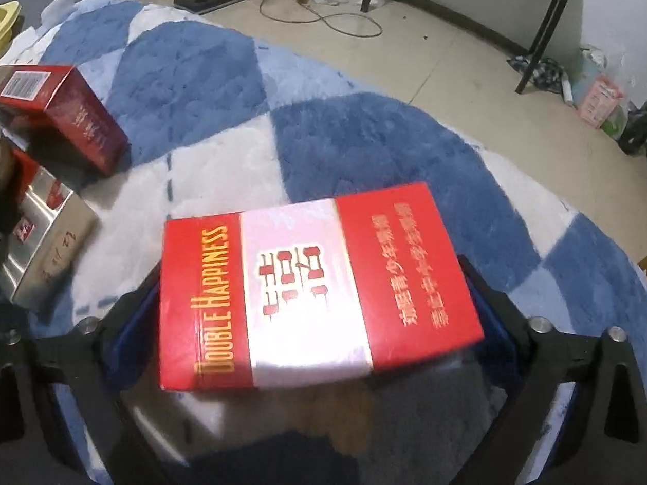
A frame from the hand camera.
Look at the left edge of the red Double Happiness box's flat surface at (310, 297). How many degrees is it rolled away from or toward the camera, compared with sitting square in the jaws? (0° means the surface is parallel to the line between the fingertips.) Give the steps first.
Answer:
Normal (right, down, forward): x=-0.01, y=-0.44, z=-0.90
Line between the fingertips: x=1.00, y=0.00, z=0.03
Result: Away from the camera by 2°.
